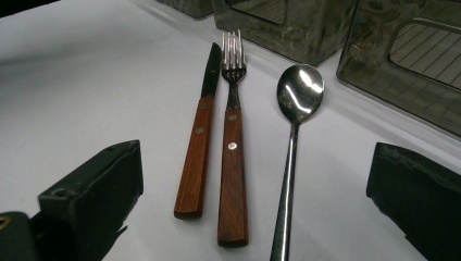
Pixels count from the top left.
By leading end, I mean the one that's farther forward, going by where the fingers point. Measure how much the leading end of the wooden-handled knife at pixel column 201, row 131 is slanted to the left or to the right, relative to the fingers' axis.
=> 3° to the right
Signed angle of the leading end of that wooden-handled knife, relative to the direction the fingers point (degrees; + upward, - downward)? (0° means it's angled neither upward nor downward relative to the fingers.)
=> 28
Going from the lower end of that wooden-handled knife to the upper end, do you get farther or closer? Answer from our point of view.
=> farther
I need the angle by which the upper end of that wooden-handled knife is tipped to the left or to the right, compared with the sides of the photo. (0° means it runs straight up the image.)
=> 11° to the right
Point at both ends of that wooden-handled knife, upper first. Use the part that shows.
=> column 218, row 43 and column 185, row 219
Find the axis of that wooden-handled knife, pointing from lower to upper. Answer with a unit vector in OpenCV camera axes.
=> x=0.05, y=-0.72, z=0.69
